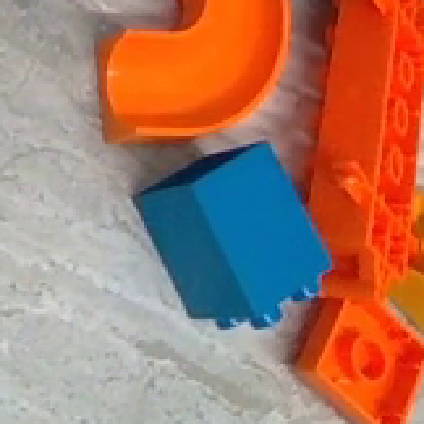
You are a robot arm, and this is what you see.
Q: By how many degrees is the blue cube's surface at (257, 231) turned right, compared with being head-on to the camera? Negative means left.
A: 33
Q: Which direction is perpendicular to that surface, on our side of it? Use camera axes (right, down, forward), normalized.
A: x=0.52, y=-0.11, z=-0.85
